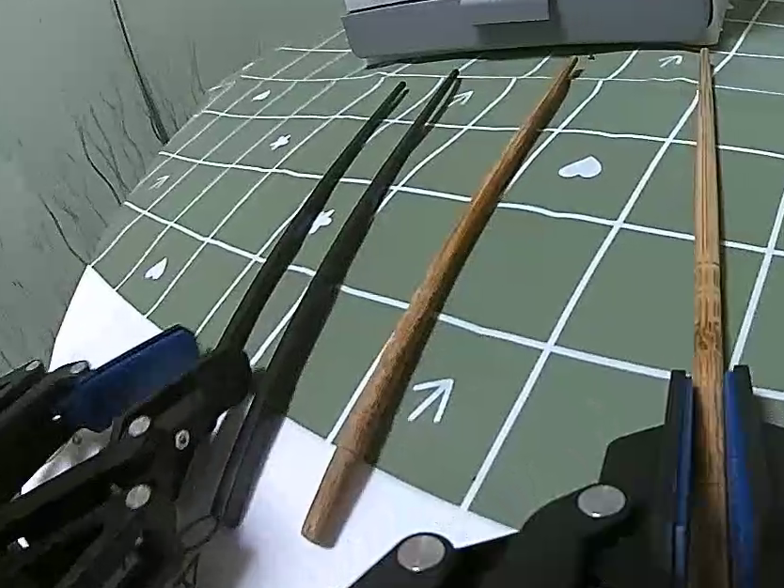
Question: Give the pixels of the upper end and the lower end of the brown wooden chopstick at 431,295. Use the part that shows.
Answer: 577,59 and 317,544

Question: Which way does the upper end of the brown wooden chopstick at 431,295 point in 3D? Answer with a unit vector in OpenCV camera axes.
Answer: x=0.45, y=-0.73, z=0.51

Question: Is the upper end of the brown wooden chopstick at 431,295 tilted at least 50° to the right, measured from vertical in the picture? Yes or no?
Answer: No

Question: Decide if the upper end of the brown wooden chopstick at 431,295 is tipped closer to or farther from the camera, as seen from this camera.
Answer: Farther

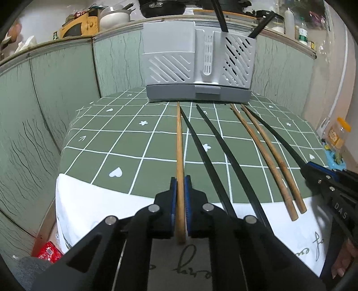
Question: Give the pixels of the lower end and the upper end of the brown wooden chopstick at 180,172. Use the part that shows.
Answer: 181,243 and 178,101

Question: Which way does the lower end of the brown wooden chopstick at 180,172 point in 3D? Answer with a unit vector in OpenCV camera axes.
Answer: x=0.01, y=0.62, z=-0.78

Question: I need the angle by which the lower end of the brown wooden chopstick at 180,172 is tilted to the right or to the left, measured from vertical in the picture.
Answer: Right by 1°

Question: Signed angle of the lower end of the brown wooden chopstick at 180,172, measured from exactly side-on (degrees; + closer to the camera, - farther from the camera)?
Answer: 55

